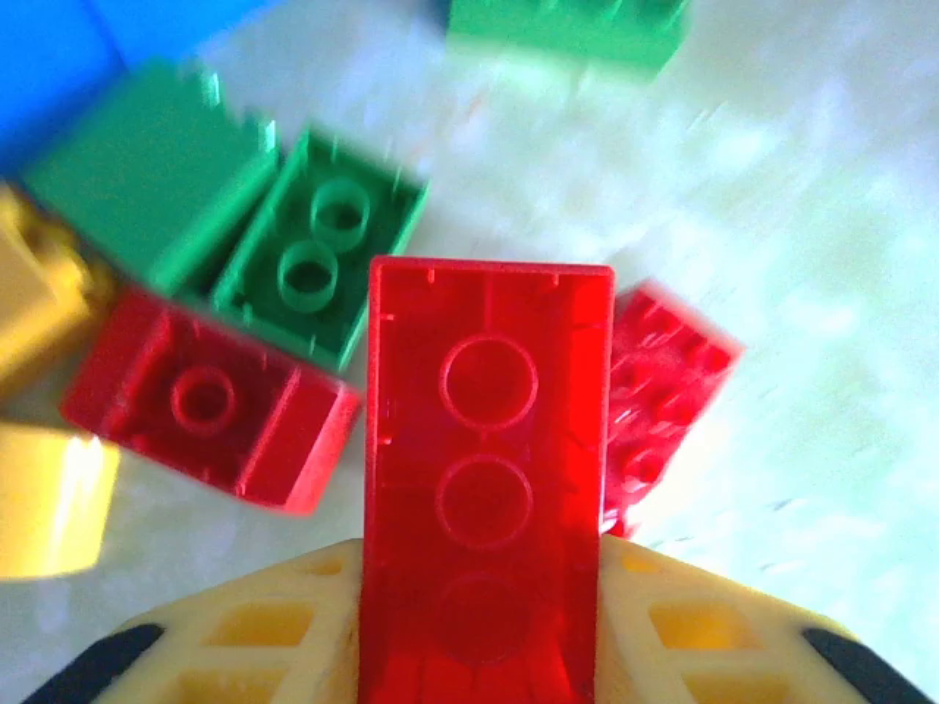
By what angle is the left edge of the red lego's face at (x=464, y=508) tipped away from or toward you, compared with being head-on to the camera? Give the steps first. Normal (right, down, forward): x=0.01, y=0.02, z=-1.00
Result: 0°.
